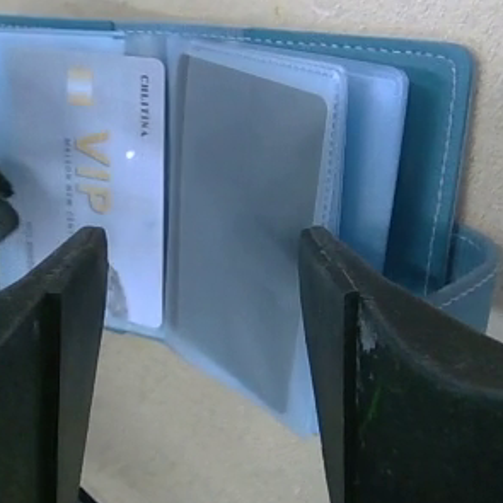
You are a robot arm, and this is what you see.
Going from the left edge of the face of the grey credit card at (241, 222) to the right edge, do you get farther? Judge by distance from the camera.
no

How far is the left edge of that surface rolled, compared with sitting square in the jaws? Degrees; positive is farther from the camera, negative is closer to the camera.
46

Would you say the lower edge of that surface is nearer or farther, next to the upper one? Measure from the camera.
farther

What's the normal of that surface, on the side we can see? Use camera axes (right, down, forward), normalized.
(-0.68, 0.25, -0.69)

